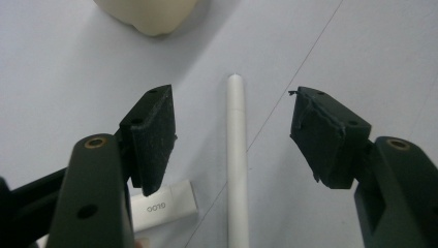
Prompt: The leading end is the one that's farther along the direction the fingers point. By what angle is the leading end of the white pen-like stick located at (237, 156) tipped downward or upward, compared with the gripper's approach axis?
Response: 62° up

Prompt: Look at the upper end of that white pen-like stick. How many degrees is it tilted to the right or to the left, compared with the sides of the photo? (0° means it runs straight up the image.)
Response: 2° left

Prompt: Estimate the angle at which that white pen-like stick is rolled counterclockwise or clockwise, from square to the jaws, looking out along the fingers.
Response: 1° CCW

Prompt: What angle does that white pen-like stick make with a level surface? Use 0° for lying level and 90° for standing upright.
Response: 6°

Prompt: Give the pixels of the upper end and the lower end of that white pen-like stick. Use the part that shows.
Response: (234, 74) and (240, 247)

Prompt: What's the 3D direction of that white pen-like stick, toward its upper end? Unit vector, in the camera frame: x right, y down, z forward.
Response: (-0.02, -0.98, 0.18)

